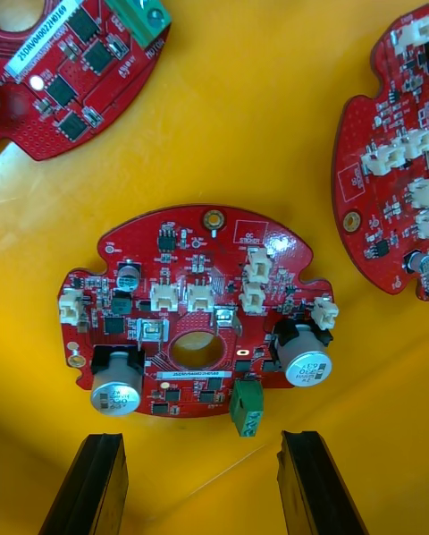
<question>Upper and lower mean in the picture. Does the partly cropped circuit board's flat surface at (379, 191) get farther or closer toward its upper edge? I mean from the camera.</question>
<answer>closer</answer>
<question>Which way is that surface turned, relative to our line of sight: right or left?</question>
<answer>right</answer>
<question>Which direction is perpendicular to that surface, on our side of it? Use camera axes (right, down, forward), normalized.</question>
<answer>x=0.24, y=0.32, z=-0.92</answer>
